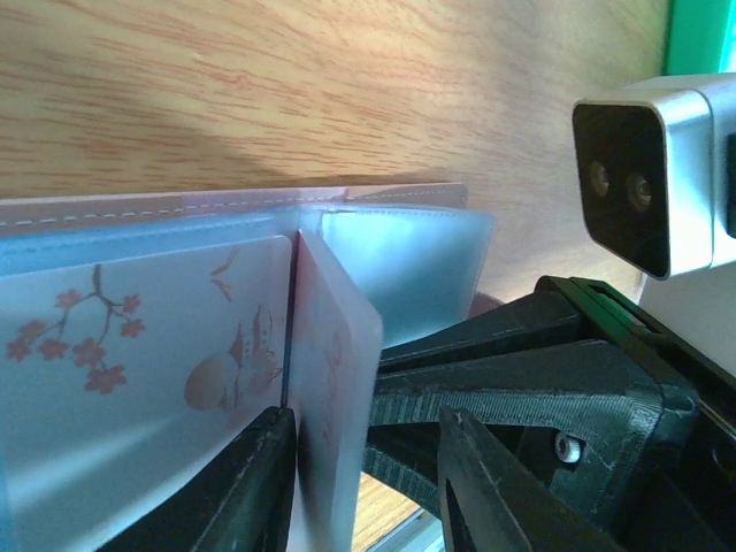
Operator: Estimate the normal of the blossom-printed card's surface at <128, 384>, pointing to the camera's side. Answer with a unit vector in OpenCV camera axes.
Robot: [0.70, 0.30, -0.65]
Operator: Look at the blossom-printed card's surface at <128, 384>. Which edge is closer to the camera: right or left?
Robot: Left.
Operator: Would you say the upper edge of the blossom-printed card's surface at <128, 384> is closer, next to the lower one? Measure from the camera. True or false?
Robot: True.
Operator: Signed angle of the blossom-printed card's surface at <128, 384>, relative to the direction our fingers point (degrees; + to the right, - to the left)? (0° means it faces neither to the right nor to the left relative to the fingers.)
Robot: 45
